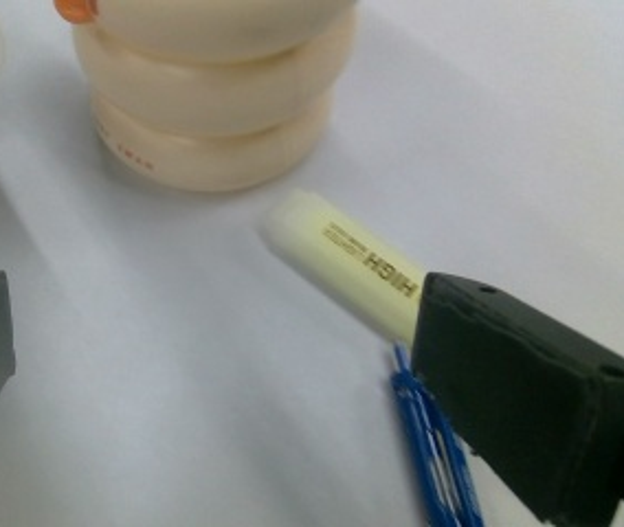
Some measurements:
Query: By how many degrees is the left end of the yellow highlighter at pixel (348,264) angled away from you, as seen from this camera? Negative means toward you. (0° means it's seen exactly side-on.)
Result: 6
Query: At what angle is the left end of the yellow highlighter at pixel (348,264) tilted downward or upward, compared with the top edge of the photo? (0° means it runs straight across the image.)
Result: up by 37°
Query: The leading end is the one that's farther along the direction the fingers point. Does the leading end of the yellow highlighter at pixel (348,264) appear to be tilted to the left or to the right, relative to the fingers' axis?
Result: left
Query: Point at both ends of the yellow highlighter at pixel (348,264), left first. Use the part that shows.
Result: (273,209) and (430,326)
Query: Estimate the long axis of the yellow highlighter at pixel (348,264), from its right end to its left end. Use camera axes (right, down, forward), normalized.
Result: x=-0.77, y=-0.62, z=0.15
